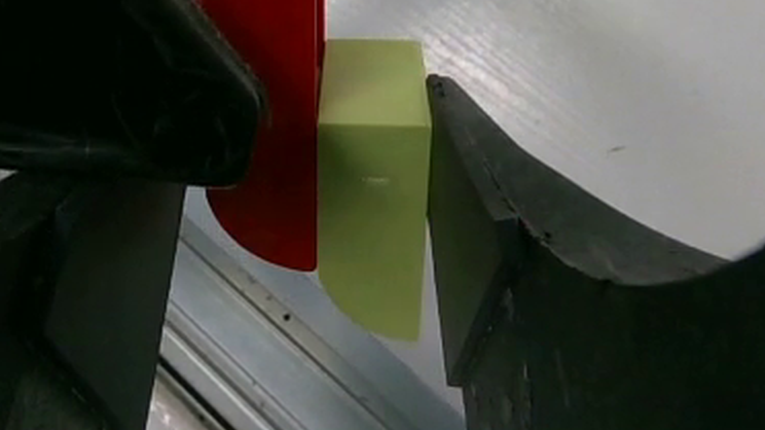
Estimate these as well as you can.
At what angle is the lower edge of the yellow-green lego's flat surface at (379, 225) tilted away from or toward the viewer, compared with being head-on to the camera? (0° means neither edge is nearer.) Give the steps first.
Normal (right, down, forward): (0.03, 0.66, -0.75)
Result: Away by 42°.
